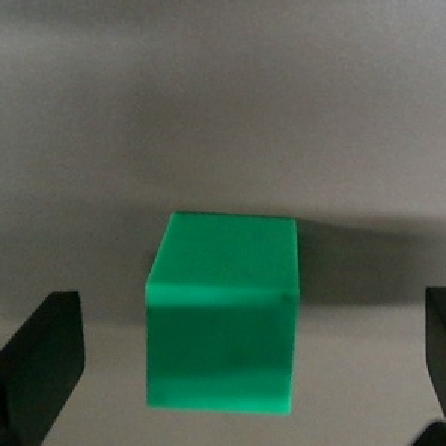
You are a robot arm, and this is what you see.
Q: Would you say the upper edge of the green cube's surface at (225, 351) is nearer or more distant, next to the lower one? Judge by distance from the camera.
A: nearer
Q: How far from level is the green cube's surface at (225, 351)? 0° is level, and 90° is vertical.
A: 5 deg
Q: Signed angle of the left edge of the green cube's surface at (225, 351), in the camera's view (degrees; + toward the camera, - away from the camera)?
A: -6
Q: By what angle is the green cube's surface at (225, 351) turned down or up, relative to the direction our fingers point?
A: down by 4 deg
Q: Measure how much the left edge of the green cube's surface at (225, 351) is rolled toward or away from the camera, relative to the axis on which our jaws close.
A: 0 deg
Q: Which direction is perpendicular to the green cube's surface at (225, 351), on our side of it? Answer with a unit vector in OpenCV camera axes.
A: (-0.10, 0.41, -0.91)
